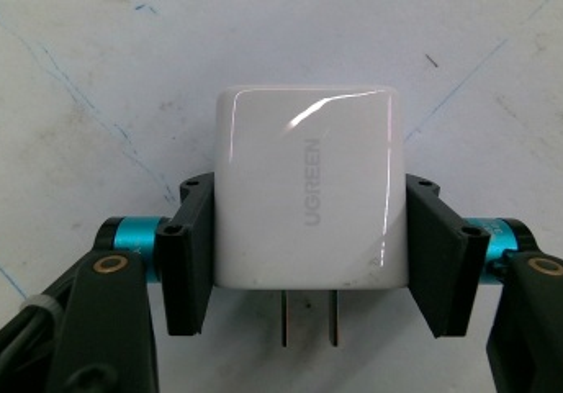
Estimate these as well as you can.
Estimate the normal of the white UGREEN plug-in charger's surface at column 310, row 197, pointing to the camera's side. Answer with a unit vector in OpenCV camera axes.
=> [0.00, -0.07, -1.00]
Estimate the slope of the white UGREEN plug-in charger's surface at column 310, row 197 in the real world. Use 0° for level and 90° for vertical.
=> 3°.
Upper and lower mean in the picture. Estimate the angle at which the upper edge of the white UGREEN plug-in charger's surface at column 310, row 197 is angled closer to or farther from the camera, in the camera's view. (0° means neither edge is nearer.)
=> Farther by 4°.
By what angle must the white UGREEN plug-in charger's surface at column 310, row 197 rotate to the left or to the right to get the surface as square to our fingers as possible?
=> Turn it right by 1°.
